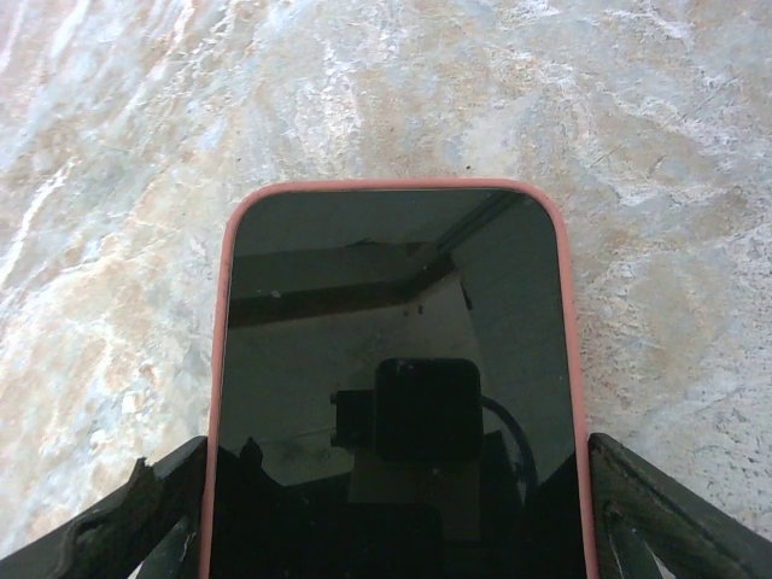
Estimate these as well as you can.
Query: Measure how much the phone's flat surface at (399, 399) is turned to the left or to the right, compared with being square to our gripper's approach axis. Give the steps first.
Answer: Normal (right, down, forward): (-0.08, -0.24, -0.97)
Fingers: (0.02, -0.44, 0.90)
Result: left by 4°
